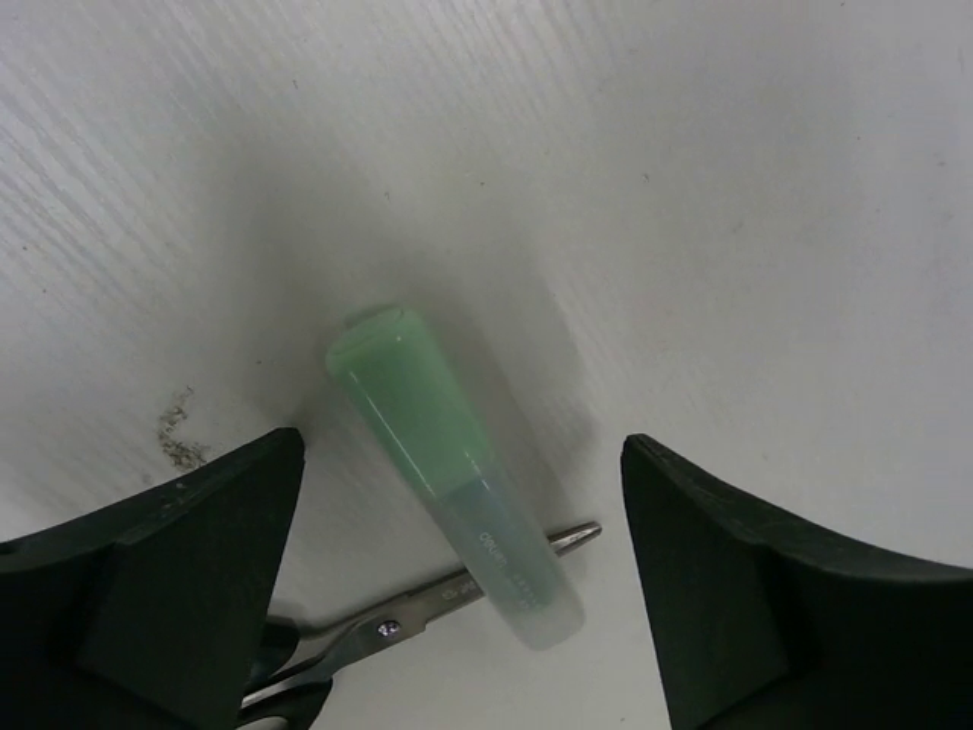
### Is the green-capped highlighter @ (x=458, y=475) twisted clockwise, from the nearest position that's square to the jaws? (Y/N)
N

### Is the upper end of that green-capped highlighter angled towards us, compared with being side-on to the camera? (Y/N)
Y

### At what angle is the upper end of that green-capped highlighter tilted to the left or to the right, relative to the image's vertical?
30 degrees left

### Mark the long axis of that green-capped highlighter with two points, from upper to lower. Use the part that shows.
(x=366, y=318) and (x=558, y=643)

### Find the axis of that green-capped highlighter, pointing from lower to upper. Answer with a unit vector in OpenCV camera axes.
x=-0.39, y=-0.79, z=-0.48

